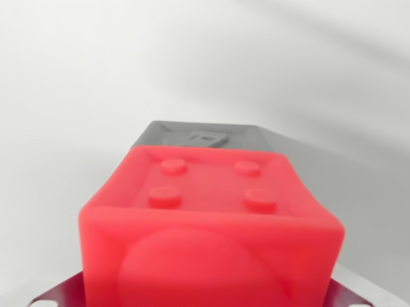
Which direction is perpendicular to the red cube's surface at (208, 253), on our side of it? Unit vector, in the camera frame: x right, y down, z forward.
x=0.01, y=0.37, z=-0.93
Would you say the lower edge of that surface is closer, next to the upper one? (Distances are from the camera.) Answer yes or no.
No
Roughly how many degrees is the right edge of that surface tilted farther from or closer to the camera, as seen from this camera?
Farther by 2 degrees
